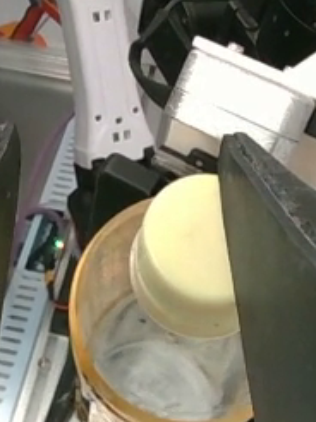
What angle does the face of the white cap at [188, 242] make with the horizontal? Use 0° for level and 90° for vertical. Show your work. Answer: Normal (right, down, forward): x=0.10, y=-0.45, z=-0.89
Up: x=0.11, y=-0.62, z=-0.78
Result: 12°
